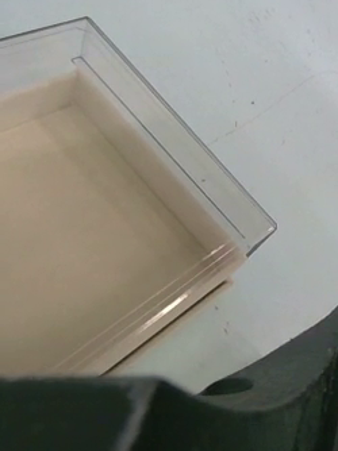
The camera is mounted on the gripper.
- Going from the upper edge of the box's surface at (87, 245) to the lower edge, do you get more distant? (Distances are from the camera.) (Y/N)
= N
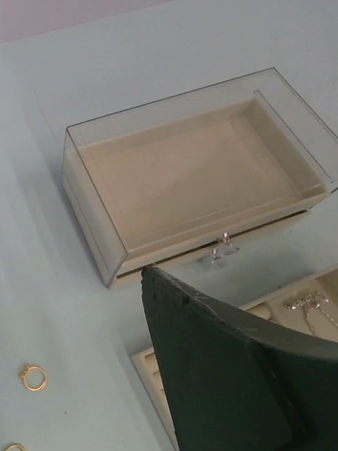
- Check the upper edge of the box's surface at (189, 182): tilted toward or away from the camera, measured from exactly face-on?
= away
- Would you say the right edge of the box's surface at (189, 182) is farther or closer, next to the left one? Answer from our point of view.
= farther
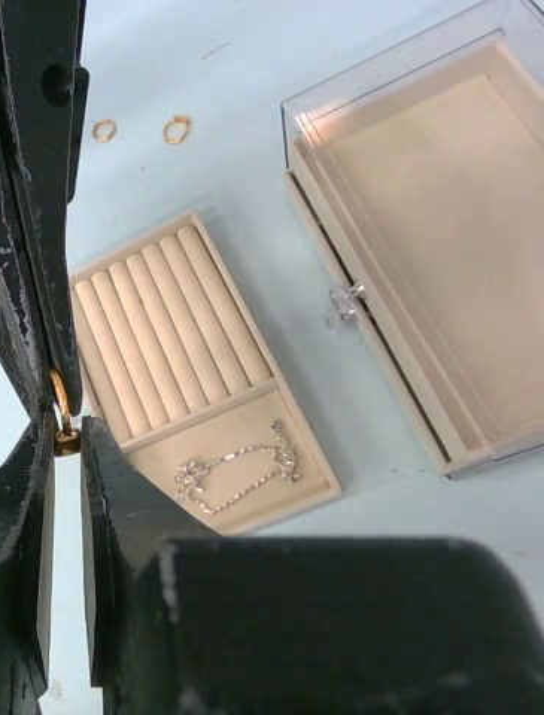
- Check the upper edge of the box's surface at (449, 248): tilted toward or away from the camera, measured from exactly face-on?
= away
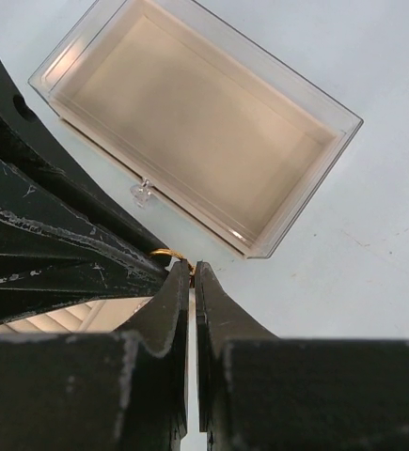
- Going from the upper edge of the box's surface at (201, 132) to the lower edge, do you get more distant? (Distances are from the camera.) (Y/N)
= N
